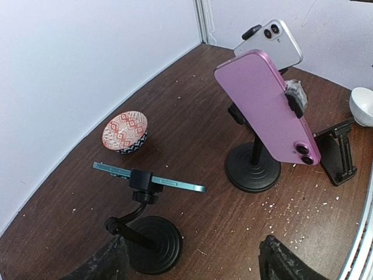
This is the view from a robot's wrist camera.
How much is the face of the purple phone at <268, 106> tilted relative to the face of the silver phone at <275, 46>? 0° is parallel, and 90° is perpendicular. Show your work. Normal (right, down, forward): [-0.61, 0.73, -0.31]
Other normal: [-0.79, 0.60, -0.13]
Result: 16 degrees
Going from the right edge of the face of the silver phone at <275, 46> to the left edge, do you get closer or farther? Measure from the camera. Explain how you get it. Normal (right, down, forward): [-0.79, 0.60, -0.13]
Result: farther
